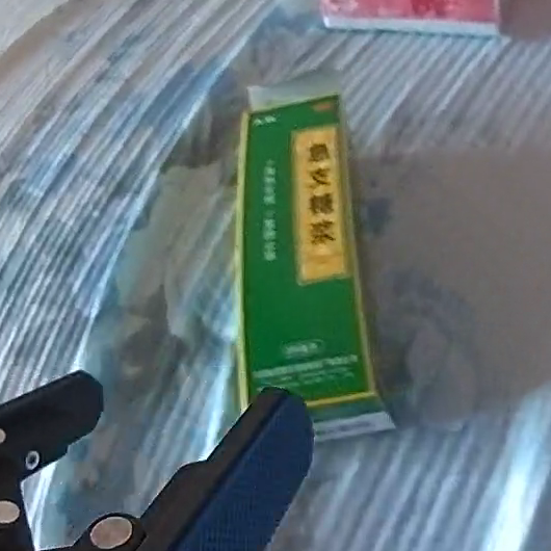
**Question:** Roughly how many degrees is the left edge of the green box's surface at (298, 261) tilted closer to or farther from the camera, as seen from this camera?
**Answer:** 19° farther from the camera.

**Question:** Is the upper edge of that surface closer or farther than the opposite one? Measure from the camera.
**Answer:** Farther.

